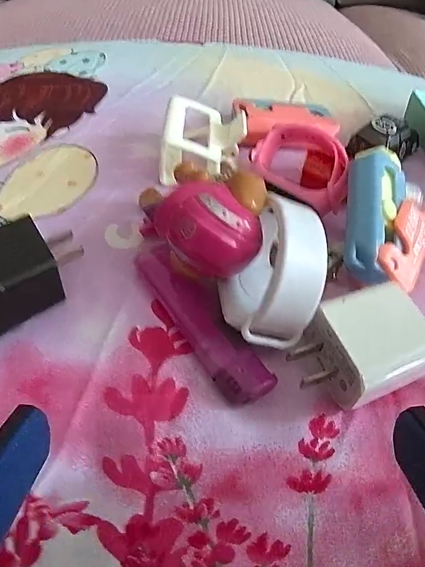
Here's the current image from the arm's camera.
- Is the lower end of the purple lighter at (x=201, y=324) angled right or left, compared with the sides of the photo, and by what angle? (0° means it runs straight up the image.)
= 38 deg right.
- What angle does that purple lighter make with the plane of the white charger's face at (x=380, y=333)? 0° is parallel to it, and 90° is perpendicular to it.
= 0 deg.
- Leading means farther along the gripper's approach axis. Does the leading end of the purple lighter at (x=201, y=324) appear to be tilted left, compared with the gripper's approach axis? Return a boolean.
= True
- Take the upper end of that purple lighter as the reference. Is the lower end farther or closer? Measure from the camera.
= Closer.
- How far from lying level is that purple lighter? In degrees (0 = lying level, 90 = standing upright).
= 0 deg.
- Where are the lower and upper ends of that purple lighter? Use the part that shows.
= (x=260, y=400) and (x=143, y=248)
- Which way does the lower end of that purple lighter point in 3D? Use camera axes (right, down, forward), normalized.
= x=0.56, y=0.67, z=-0.48
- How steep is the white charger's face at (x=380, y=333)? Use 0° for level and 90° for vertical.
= 0 deg.
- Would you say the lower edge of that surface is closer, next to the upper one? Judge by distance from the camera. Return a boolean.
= True
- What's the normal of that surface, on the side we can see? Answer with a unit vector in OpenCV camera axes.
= x=0.07, y=-0.63, z=-0.78
